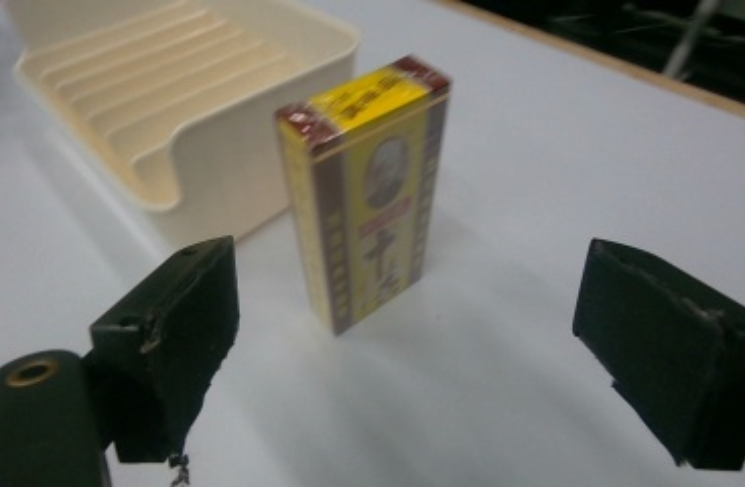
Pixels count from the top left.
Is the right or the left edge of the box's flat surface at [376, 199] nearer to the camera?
left
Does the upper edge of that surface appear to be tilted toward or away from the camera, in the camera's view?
toward
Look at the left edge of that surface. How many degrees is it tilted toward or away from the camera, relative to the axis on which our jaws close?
37° toward
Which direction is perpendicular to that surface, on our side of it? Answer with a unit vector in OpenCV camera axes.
(0.62, 0.62, -0.49)
